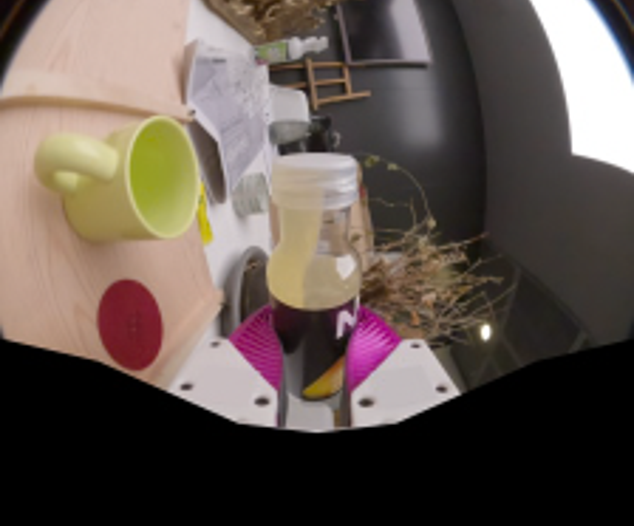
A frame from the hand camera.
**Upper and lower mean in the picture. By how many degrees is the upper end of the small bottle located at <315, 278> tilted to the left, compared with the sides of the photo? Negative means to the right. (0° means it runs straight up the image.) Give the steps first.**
Ends: upper <316, 153>; lower <315, 400>
Result: 0

